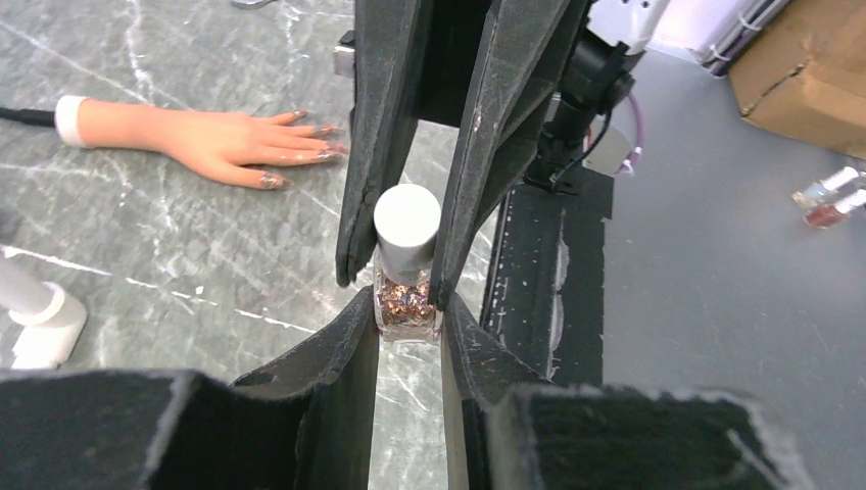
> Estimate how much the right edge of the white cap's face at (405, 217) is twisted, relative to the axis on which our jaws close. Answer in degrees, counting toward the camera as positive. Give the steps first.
Normal (right, down, forward): [0.10, -0.20, -0.97]
Line between the fingertips: [1.00, 0.01, 0.00]
Result: -5
